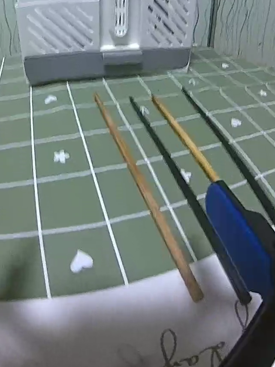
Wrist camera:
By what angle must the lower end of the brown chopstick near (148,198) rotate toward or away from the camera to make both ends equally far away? turn it away from the camera by 38 degrees
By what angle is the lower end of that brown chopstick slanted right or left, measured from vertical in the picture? right by 27 degrees
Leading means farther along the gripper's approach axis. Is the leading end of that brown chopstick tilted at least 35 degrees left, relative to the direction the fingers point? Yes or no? no
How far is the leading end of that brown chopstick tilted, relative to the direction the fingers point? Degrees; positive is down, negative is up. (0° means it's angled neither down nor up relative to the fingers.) -19
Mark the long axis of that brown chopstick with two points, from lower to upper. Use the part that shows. (200,300) and (95,94)
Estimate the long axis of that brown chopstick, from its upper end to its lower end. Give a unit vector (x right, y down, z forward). (0.37, 0.73, -0.57)
